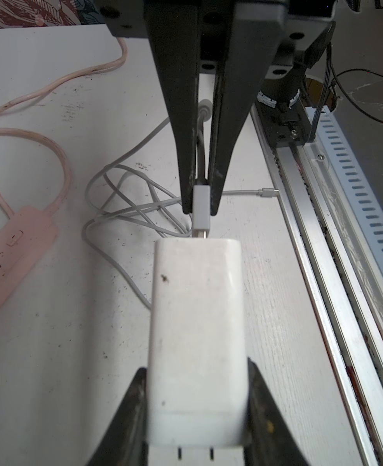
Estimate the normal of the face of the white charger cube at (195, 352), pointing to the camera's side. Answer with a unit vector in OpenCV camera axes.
(-0.01, -0.35, -0.94)
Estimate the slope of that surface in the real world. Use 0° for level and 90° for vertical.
7 degrees
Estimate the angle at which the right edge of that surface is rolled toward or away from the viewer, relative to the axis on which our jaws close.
1 degree toward
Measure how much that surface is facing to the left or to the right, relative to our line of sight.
1 degree right
